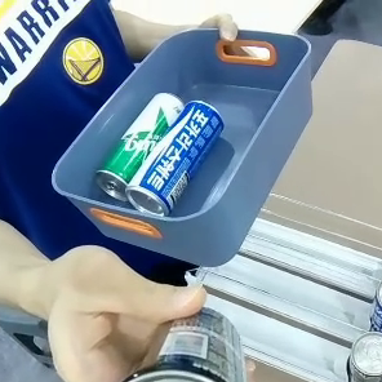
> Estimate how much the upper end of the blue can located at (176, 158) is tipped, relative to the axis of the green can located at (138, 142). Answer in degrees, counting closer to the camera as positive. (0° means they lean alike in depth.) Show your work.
Ends: upper (212, 106); lower (141, 211)
Axis, lower to upper (right, down, forward): x=0.47, y=-0.76, z=0.44
Other ends: upper (174, 95); lower (103, 191)
Other axis, lower to upper: x=0.49, y=-0.77, z=0.41
Result: -2
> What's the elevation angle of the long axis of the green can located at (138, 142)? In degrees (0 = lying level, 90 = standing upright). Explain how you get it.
Ends: upper (174, 95); lower (103, 191)
Axis, lower to upper (right, down, forward): x=0.49, y=-0.77, z=0.41
Up: x=-0.24, y=-0.59, z=-0.77
Result: 1°.
